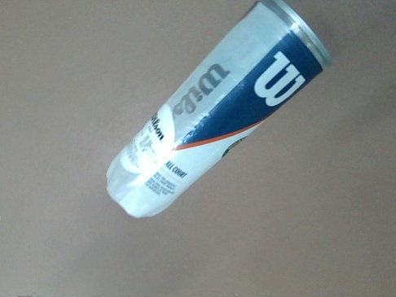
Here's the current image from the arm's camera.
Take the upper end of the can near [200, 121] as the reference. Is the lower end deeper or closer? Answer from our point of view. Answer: deeper
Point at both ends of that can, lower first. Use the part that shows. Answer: [118, 204] and [302, 19]
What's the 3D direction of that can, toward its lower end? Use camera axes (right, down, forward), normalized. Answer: x=-0.70, y=0.67, z=0.26
